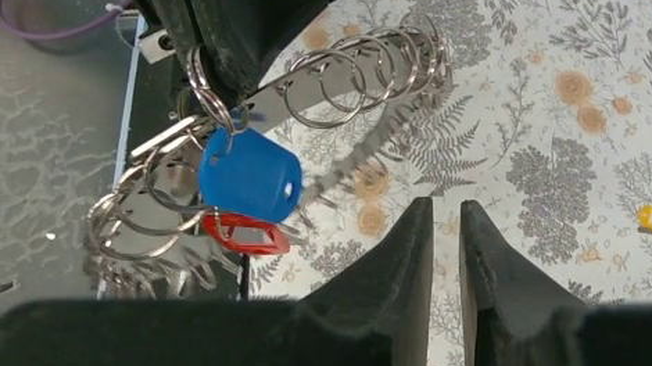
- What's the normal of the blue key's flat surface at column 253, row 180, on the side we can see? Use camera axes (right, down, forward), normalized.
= x=0.53, y=0.21, z=-0.82
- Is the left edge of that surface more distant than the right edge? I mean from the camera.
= No
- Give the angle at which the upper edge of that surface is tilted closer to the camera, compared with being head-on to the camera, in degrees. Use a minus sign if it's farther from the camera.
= 13
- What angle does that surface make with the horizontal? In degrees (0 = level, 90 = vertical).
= 53°
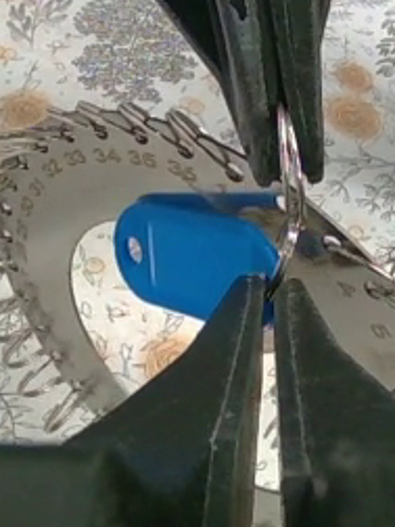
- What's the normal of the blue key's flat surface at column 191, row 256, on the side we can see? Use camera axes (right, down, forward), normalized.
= x=-0.71, y=0.30, z=-0.63
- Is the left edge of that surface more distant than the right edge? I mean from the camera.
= Yes
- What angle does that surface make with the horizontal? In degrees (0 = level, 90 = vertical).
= 79°
